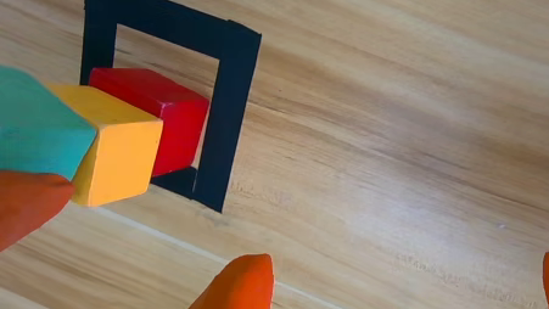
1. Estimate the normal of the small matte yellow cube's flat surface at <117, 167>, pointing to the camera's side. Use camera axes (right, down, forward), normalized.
(0.81, 0.44, -0.39)
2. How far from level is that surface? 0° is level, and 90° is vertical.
86°
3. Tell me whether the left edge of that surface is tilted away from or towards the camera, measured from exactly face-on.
towards the camera
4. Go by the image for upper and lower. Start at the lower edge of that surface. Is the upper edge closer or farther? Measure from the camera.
closer
